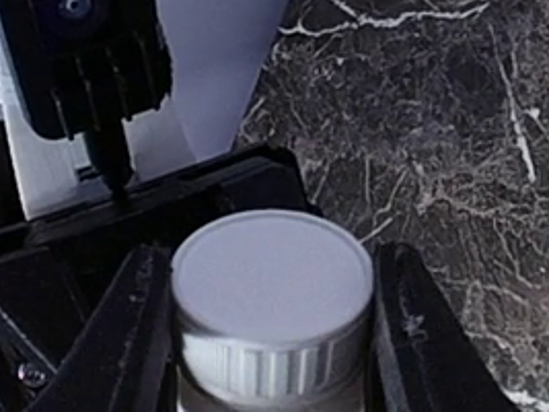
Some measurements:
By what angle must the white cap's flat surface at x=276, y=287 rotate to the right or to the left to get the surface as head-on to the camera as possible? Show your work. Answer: Normal (right, down, forward): x=-0.01, y=-0.78, z=-0.62
Result: 0°
